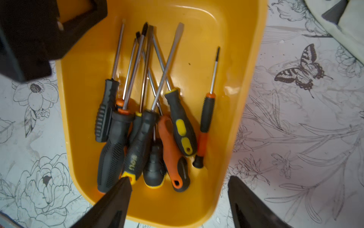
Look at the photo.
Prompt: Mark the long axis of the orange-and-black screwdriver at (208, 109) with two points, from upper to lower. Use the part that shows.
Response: (219, 46) and (197, 168)

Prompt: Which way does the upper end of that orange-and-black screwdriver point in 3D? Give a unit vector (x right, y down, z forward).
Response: [0.17, -0.98, -0.09]

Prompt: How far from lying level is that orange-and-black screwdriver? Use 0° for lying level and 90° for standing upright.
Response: 12 deg.

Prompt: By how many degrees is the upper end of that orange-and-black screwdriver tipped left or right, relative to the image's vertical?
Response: Right by 10 deg.

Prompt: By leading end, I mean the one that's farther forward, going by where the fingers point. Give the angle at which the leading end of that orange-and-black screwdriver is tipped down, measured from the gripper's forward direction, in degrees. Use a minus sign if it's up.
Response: -68

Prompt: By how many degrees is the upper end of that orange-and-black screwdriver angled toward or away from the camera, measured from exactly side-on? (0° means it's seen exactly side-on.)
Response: Toward by 2 deg.

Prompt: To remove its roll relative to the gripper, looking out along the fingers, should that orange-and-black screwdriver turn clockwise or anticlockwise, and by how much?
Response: Turn it anticlockwise by 10 deg.

